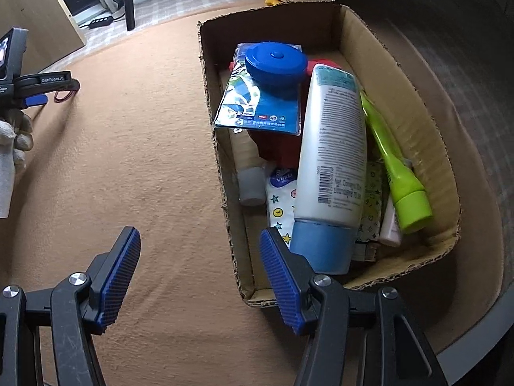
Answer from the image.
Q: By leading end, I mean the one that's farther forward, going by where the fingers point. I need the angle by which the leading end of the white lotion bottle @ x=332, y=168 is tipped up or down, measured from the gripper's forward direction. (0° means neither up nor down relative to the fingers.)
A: 62° up
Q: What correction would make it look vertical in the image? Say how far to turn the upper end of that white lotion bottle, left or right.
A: turn it 4° left
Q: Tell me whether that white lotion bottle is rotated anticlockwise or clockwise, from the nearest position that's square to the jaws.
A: clockwise
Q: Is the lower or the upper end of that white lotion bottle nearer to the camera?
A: the lower end
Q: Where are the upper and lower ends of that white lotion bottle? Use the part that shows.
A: x=332, y=63 and x=316, y=272
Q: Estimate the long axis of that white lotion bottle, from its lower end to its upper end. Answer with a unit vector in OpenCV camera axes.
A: x=0.18, y=-0.97, z=0.17
